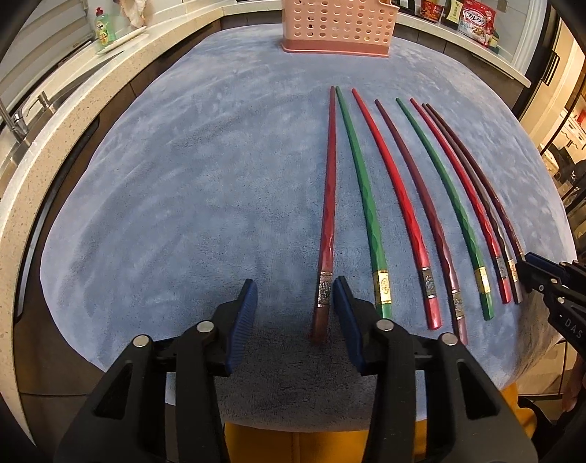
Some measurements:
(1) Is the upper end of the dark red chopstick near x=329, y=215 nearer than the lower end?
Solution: No
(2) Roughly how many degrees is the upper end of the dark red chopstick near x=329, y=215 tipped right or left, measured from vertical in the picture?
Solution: Right by 3 deg
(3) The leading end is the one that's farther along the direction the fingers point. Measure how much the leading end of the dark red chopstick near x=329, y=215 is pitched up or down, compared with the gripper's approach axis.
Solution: Up by 48 deg
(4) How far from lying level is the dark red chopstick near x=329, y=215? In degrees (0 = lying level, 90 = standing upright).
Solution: 0 deg
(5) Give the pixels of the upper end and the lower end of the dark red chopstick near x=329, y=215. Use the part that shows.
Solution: x=332, y=86 and x=317, y=343
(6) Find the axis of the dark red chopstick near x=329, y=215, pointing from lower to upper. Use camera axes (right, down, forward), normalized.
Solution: (0.12, -0.90, 0.42)
